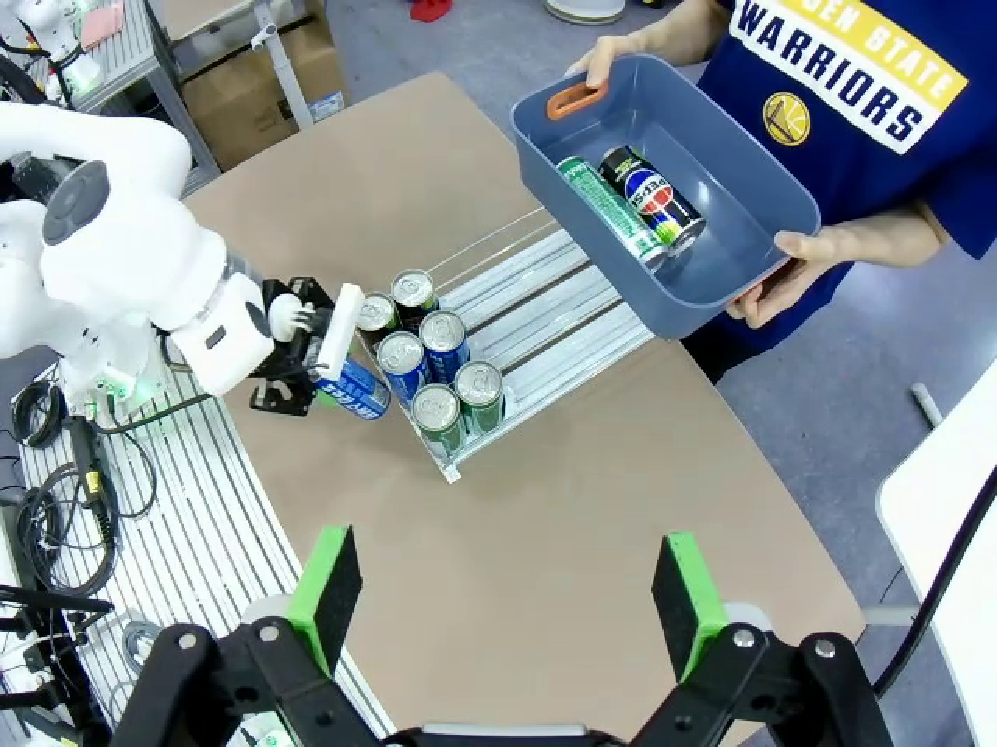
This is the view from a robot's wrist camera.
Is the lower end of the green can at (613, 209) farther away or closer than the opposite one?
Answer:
closer
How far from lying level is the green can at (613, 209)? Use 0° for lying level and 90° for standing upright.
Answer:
1°
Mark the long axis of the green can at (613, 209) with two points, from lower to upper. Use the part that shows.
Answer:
(659, 261) and (564, 158)
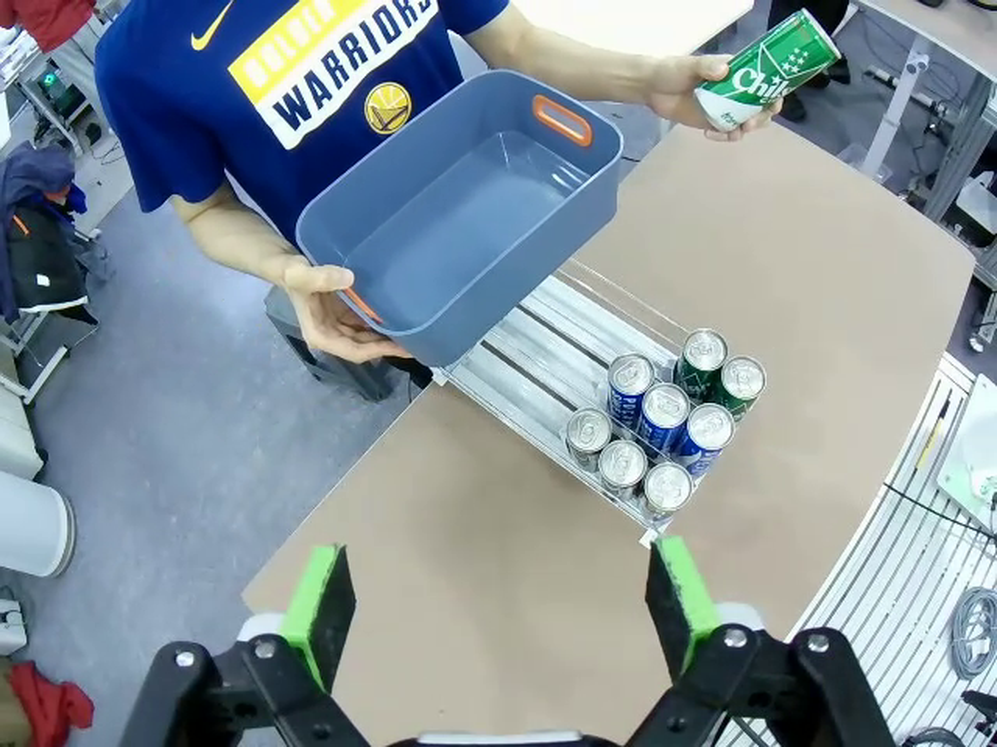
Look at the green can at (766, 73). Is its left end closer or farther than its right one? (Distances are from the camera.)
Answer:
farther
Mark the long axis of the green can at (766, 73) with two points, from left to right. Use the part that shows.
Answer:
(707, 118) and (824, 30)
